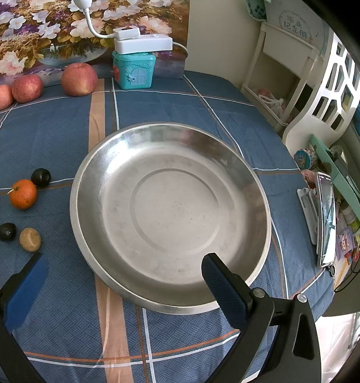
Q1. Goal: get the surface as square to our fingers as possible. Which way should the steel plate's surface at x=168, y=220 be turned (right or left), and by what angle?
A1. 0 degrees.

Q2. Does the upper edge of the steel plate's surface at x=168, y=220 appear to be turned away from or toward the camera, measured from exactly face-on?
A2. Away from the camera.

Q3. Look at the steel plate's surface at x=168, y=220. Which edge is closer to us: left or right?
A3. The left edge.

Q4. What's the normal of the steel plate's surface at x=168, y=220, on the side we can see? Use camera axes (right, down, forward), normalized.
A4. (0.27, -0.51, -0.81)

